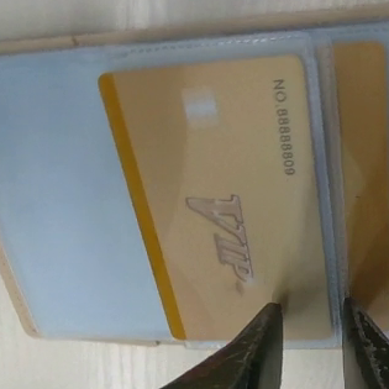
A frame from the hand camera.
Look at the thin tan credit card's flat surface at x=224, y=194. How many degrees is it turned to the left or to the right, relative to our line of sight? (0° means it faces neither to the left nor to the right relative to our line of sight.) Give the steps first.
Normal (right, down, forward): (-0.39, 0.37, -0.84)
Result: To the left by 22 degrees

